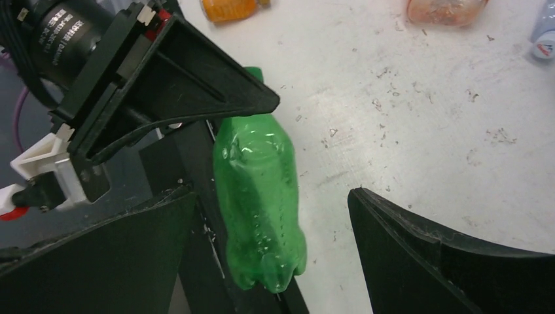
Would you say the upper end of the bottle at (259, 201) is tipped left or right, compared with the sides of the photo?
Left
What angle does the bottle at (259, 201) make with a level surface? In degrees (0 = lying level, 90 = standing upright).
19°
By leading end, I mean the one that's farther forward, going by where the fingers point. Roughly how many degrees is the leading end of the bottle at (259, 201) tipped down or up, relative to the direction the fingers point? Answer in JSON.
{"direction": "up", "degrees": 47}
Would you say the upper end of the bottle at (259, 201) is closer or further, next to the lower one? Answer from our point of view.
Closer
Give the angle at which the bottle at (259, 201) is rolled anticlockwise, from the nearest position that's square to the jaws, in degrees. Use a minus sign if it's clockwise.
11
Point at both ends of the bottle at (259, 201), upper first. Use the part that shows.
(247, 115) and (273, 293)
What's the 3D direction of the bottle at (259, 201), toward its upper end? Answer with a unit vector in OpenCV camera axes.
[-0.13, -0.98, -0.12]
